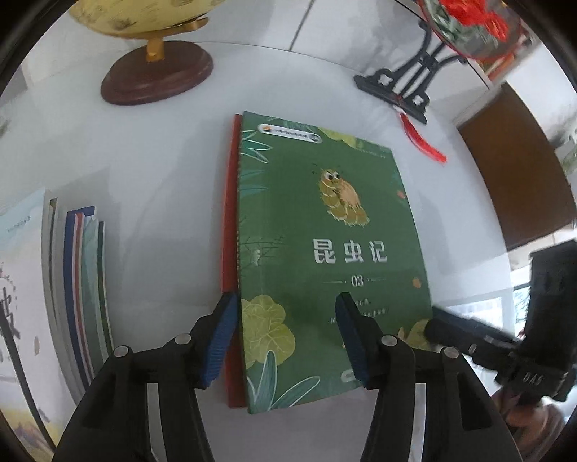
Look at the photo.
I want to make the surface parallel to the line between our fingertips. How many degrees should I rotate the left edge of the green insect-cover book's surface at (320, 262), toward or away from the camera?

Turn it away from the camera by 17°

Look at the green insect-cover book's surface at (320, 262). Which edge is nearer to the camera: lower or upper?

Lower

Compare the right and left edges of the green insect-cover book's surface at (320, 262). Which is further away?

Right

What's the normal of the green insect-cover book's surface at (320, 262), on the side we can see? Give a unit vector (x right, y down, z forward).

(0.31, -0.35, -0.88)

